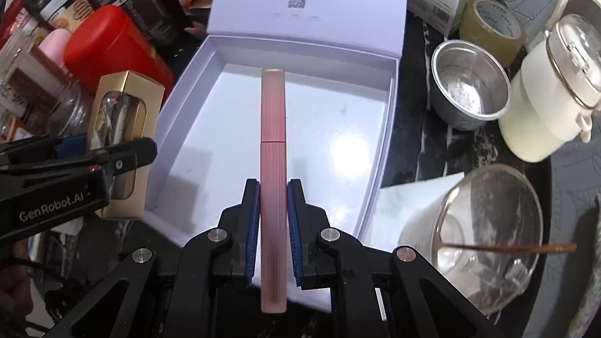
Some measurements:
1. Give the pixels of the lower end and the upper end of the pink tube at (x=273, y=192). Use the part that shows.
(x=274, y=312) and (x=272, y=69)
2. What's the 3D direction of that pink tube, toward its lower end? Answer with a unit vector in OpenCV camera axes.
[0.03, 1.00, -0.06]
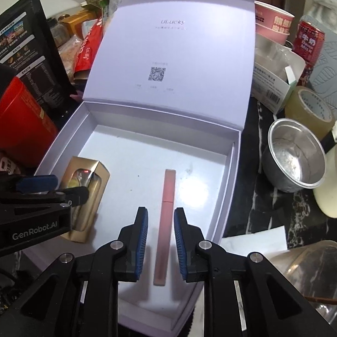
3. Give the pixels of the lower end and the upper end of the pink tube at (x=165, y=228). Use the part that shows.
(x=159, y=286) and (x=170, y=169)
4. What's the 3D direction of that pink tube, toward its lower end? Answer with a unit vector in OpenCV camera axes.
[-0.08, 0.88, -0.47]
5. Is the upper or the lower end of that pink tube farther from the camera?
The upper end.
